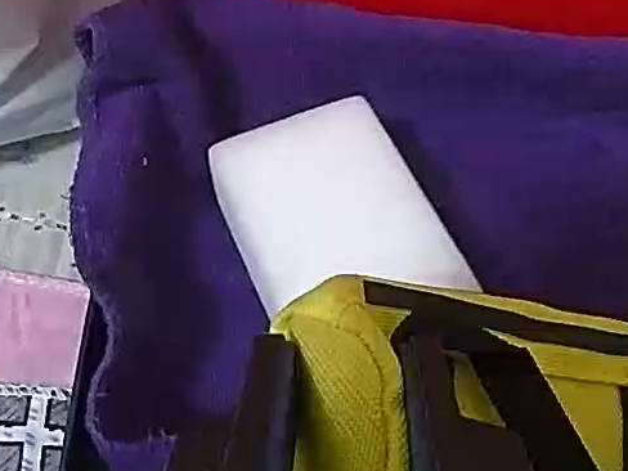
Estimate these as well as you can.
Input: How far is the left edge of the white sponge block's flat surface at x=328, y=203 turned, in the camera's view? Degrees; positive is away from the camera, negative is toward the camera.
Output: 1
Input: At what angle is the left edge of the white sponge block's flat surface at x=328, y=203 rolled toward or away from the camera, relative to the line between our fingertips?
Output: Away from the camera by 1°
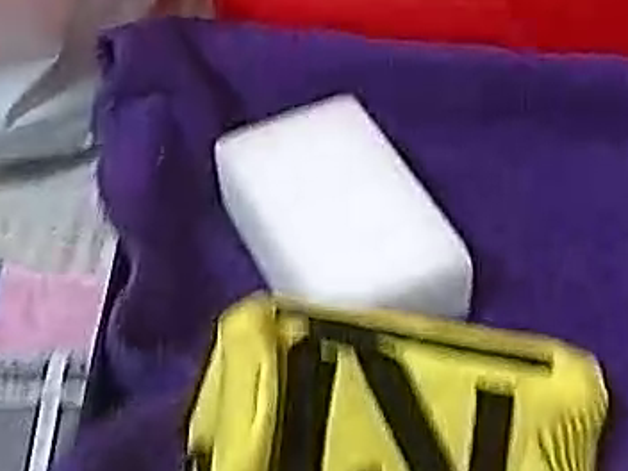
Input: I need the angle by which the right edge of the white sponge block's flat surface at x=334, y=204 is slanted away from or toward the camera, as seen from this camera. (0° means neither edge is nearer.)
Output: Toward the camera by 4°
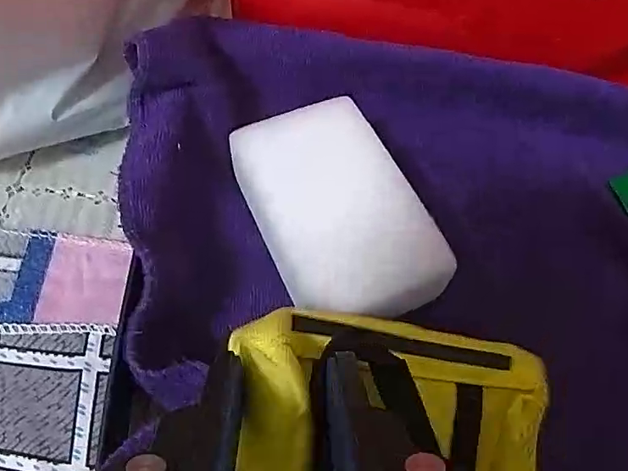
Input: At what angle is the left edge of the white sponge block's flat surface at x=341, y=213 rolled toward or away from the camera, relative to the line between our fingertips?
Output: Away from the camera by 4°
